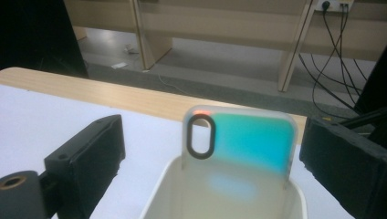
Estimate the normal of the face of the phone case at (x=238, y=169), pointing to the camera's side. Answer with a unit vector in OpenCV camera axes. [-0.11, 0.39, -0.91]
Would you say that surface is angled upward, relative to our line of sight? Nope.
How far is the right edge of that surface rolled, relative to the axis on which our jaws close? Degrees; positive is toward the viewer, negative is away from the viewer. 7
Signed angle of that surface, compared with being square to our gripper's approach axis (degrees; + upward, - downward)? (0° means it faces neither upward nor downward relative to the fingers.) -5
